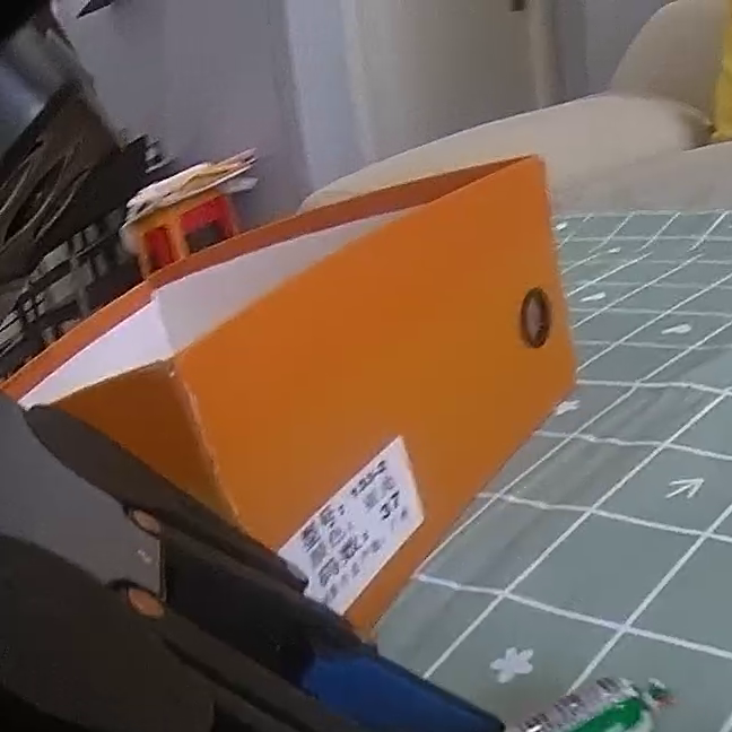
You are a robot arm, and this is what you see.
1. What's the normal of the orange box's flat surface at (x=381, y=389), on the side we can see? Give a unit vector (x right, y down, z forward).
(0.75, -0.08, -0.66)
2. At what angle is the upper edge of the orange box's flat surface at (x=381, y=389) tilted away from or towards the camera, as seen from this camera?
5 degrees away
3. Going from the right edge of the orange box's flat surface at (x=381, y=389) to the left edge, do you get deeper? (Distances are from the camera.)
no
